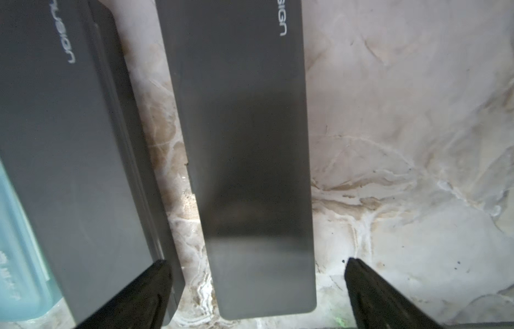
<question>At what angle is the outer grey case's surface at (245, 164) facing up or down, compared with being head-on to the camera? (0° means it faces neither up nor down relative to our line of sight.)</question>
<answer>15 deg down</answer>
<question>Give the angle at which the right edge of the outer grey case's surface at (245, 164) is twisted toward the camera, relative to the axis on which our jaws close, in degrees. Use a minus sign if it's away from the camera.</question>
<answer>-1</answer>
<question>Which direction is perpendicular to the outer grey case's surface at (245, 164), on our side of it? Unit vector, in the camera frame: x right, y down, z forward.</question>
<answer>[-0.01, 0.25, -0.97]</answer>
